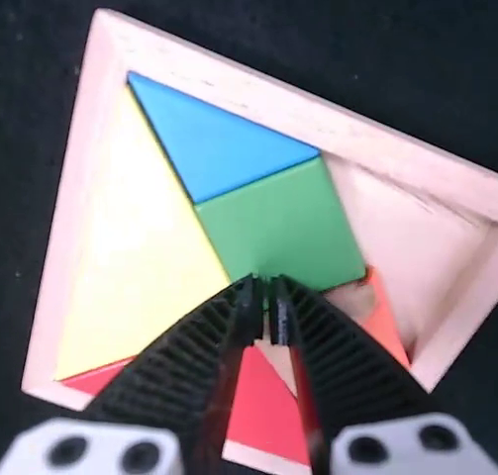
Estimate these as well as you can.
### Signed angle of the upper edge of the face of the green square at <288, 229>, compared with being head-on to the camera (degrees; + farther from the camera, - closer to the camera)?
-23

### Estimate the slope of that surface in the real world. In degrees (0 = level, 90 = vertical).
1°

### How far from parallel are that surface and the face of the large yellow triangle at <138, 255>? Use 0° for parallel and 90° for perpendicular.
3°

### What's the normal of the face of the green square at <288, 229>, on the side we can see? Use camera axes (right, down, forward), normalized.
x=-0.11, y=0.41, z=-0.90

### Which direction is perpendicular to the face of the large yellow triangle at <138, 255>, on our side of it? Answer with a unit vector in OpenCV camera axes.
x=-0.12, y=0.37, z=-0.92

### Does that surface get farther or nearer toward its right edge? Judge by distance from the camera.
nearer

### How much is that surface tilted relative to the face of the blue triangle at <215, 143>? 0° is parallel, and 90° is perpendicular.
1°

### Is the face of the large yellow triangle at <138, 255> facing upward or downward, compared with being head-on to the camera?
down

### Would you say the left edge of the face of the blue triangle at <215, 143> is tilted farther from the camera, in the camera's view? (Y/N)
Y

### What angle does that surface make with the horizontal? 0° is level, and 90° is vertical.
1°

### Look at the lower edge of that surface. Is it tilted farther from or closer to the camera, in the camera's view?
farther

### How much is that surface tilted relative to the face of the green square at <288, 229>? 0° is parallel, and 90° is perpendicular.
3°

